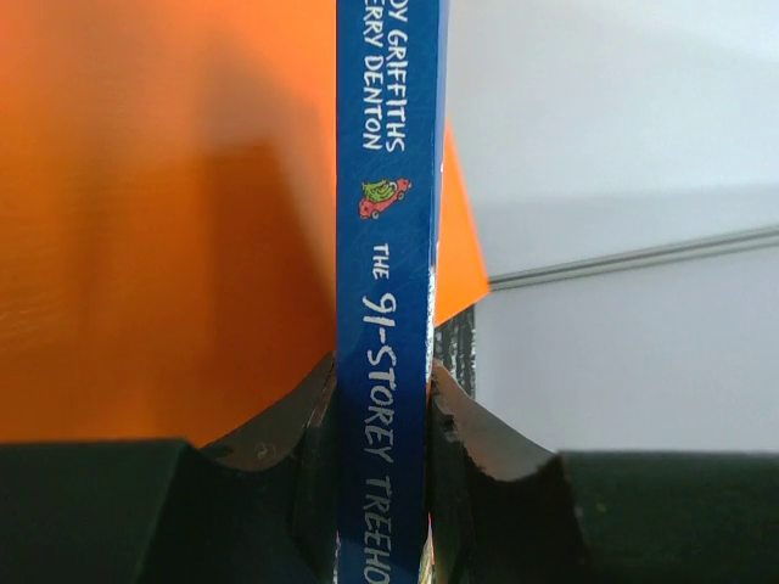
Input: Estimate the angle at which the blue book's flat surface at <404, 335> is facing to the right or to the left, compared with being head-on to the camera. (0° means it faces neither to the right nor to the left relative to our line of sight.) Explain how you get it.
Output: Normal (right, down, forward): [-0.20, 0.14, -0.97]
Result: 10 degrees left.
